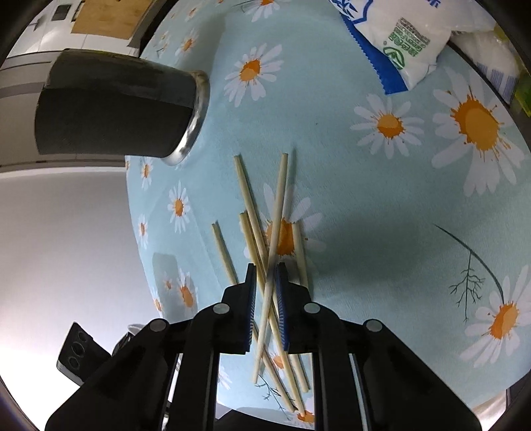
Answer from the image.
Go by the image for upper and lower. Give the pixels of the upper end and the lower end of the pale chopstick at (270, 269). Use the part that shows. (284, 153) and (254, 383)
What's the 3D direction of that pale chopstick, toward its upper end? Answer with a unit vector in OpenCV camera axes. (0.11, -0.98, -0.14)
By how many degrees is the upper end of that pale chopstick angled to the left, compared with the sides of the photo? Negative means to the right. -7
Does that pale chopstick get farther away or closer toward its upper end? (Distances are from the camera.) Closer
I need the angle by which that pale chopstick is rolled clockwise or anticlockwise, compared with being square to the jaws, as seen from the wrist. Clockwise by 6 deg
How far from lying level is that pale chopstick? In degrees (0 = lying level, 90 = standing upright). 1 deg
